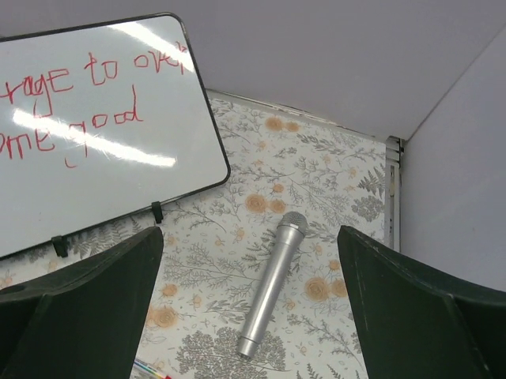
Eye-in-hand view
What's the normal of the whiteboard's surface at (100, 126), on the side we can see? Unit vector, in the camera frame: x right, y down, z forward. [0.32, 0.02, -0.95]
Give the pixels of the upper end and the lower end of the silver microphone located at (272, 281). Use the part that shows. (297, 212) and (244, 356)
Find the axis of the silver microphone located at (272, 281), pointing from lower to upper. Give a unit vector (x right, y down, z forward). [0.37, -0.81, 0.45]
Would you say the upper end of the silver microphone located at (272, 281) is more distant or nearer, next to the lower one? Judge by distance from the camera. More distant
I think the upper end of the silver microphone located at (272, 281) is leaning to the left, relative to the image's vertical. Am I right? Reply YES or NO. NO
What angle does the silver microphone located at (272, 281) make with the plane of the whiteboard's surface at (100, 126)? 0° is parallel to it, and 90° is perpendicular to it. 19°
